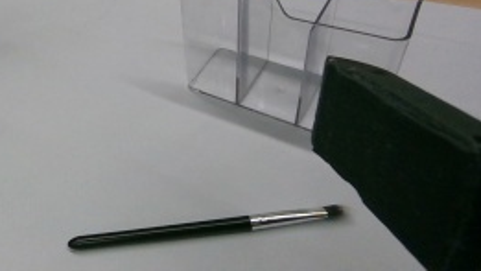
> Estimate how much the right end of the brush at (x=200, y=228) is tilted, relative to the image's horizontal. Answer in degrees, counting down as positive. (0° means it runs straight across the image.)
-7
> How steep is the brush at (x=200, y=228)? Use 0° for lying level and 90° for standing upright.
1°
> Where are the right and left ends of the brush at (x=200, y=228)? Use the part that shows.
(x=343, y=211) and (x=68, y=243)
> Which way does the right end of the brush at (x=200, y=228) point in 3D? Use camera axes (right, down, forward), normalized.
x=0.96, y=-0.16, z=0.21
